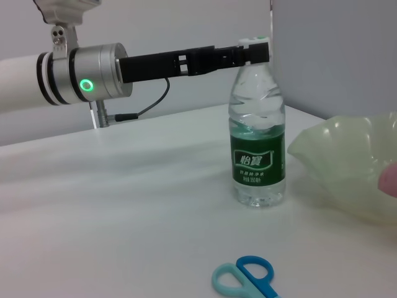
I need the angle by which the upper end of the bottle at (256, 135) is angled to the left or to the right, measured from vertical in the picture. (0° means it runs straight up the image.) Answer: to the left by 4 degrees
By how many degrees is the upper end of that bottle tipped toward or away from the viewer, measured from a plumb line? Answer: away from the viewer by 5 degrees
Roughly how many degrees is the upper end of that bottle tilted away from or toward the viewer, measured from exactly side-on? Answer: toward the viewer by 16 degrees
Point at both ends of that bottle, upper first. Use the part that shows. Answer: (251, 64) and (261, 206)
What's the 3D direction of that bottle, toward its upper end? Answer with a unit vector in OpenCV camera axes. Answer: [-0.11, -0.95, -0.28]
